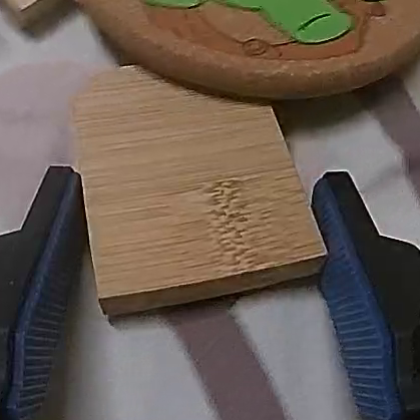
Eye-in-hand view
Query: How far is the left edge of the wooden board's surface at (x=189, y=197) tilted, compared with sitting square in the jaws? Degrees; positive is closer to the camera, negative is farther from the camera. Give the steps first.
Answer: Normal (right, down, forward): [0.02, -0.48, -0.88]
Line between the fingertips: [1.00, 0.00, 0.02]
Result: 0
